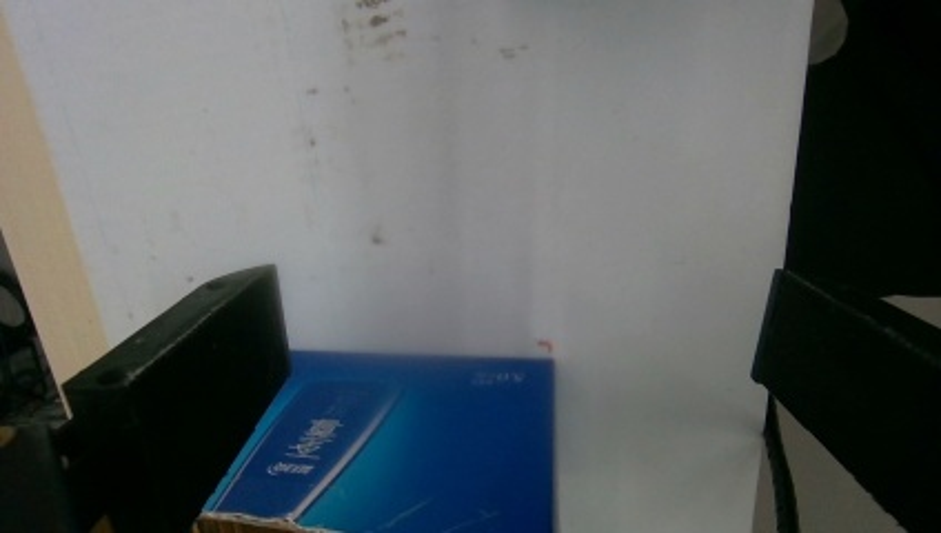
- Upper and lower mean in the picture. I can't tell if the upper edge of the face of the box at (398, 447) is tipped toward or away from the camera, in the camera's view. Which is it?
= away from the camera
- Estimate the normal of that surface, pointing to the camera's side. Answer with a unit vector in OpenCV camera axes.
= [-0.03, -0.97, -0.26]
